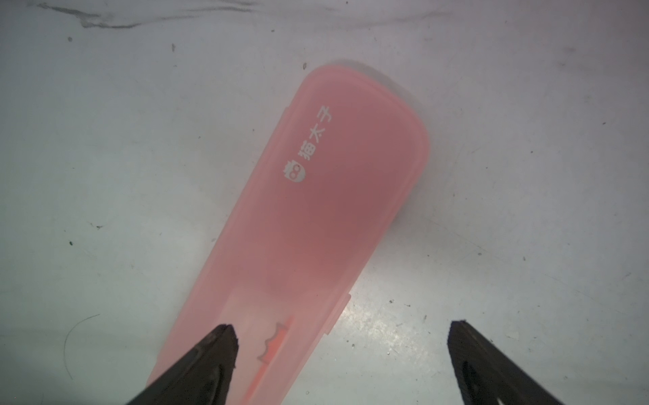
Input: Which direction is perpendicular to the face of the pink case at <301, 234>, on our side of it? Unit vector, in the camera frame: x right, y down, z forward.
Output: [-0.03, 0.14, -0.99]
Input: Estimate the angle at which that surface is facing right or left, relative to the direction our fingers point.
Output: 0°.
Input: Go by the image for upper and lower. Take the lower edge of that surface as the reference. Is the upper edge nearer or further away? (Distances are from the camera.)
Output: Nearer.
